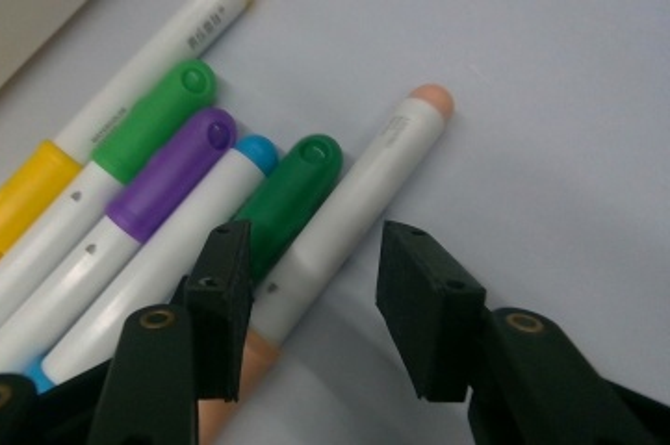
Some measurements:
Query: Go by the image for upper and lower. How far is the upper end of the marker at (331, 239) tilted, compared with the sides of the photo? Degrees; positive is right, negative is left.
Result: 37
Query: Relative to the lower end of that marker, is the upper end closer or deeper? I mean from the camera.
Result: Deeper
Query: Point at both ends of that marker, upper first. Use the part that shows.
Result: (443, 88) and (222, 384)
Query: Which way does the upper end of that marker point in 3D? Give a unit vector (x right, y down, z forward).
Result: [0.58, -0.78, 0.23]
